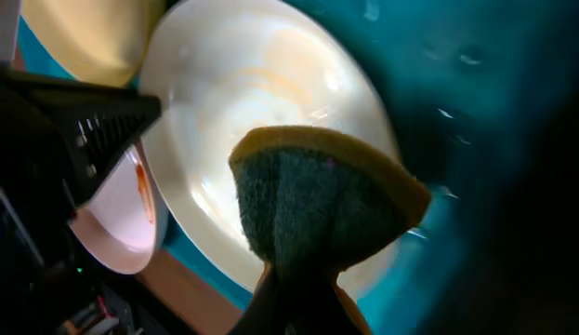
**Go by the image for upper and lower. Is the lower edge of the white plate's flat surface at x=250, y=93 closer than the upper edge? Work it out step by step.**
Normal (right, down, forward): [-0.54, 0.37, -0.76]
Result: No

